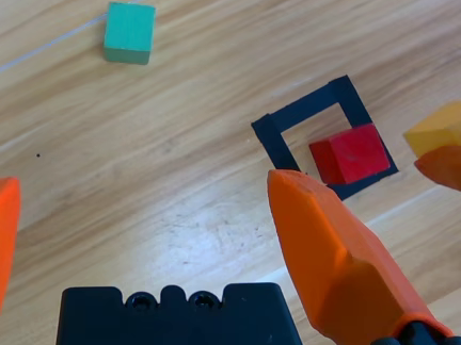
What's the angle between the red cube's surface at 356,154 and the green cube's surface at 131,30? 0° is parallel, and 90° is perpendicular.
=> 1 deg
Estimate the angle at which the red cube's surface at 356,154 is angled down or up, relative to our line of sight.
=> up by 3 deg
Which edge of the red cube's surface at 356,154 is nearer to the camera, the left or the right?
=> the left edge
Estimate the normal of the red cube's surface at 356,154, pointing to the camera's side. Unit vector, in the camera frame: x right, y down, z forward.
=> (0.23, -0.01, -0.97)
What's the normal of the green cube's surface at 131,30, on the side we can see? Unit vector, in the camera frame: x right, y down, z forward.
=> (0.22, 0.00, -0.98)
